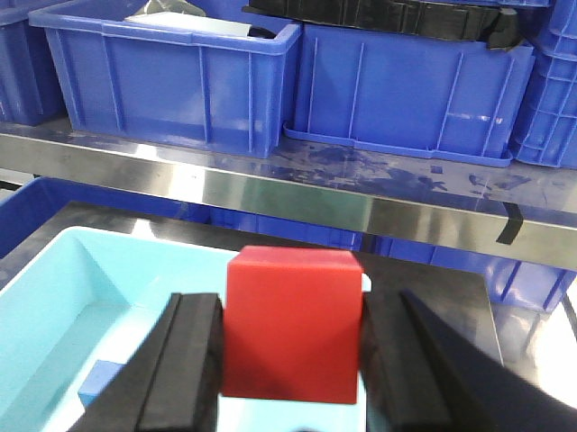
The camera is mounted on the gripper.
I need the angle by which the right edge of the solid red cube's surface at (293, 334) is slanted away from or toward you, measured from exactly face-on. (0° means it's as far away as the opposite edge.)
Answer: away by 4 degrees
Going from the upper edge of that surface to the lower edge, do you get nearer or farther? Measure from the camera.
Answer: farther
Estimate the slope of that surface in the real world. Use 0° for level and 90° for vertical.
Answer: 70 degrees
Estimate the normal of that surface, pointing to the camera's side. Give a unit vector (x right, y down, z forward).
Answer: [0.04, 0.25, -0.97]
